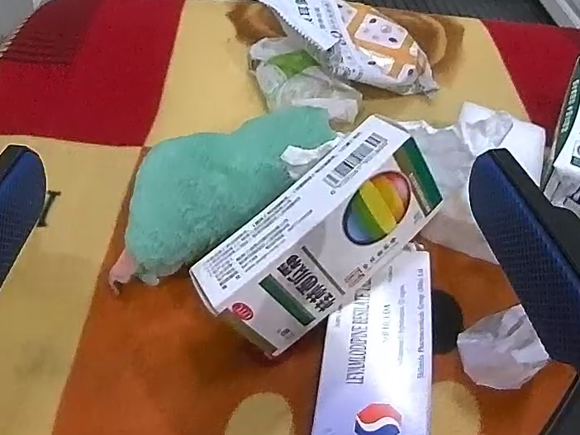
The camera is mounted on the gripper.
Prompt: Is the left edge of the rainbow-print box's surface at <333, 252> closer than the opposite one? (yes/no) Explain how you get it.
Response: Normal (right, down, forward): [0.48, 0.48, -0.74]
Result: Yes

